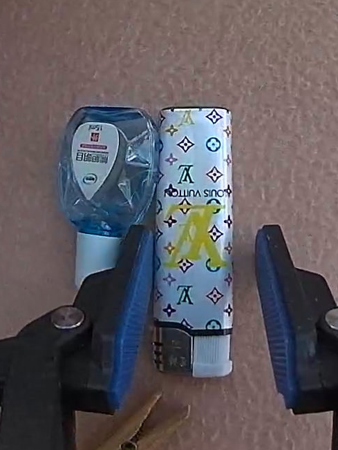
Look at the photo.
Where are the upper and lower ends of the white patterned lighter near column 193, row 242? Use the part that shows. column 196, row 107 and column 192, row 377
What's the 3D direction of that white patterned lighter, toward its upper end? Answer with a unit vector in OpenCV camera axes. x=0.03, y=-0.99, z=0.12
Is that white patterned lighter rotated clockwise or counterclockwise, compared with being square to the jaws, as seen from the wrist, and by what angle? 1° CW
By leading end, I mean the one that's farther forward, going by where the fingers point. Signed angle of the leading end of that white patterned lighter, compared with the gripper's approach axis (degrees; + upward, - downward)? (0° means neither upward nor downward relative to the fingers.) 55
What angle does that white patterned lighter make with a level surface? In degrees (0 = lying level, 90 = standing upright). 2°
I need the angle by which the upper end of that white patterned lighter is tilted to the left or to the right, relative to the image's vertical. 1° right
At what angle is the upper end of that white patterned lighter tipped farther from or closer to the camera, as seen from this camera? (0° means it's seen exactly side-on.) 5° farther
